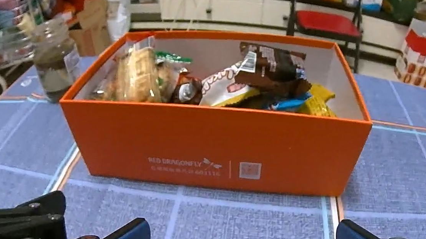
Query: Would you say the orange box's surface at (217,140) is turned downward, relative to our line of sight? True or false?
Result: true
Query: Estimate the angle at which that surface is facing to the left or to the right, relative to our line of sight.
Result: left by 11 deg
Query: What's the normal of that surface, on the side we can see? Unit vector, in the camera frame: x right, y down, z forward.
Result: (-0.15, 0.62, -0.77)
